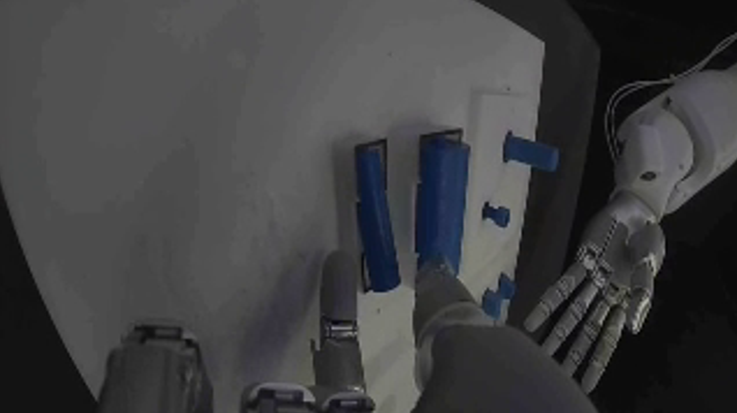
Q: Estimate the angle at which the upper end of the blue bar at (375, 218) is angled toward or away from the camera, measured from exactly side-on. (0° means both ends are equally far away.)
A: toward by 10°
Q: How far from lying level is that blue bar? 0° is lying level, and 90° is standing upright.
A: 10°
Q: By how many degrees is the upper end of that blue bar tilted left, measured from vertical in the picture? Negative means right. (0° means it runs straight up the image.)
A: 7
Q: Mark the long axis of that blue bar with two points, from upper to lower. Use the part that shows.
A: (366, 143) and (383, 291)
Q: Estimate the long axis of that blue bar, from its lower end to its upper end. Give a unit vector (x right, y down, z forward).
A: x=-0.15, y=-0.98, z=-0.14
